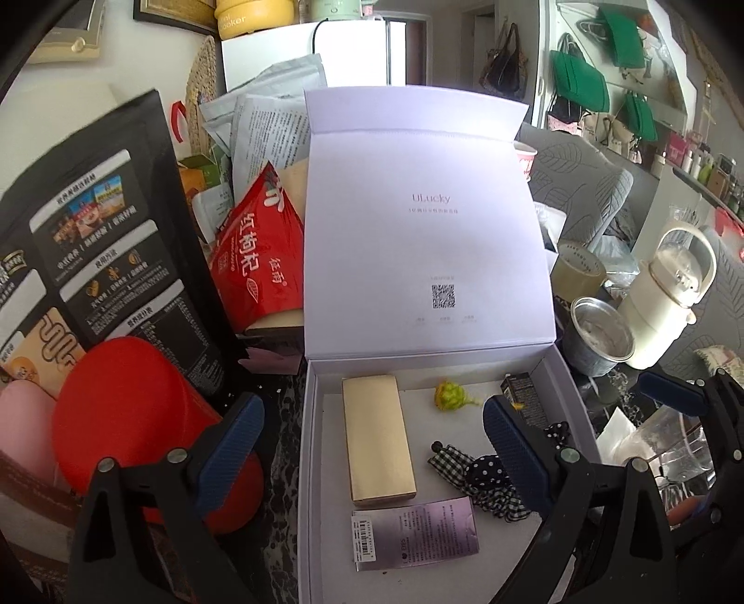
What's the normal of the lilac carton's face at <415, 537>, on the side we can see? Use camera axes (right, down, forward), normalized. (0.00, -0.71, -0.71)
